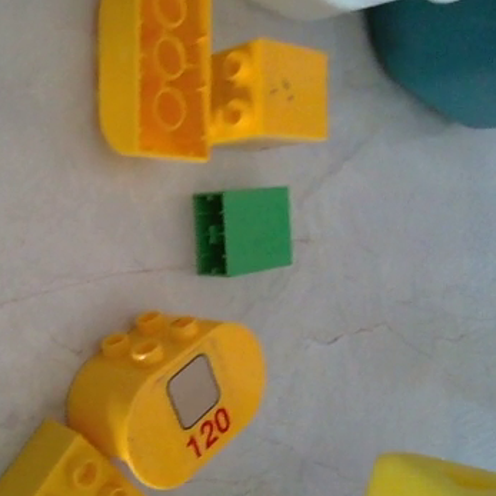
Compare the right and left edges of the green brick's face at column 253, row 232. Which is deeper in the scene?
The right edge
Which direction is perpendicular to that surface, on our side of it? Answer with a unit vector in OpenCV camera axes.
[0.76, 0.01, -0.65]
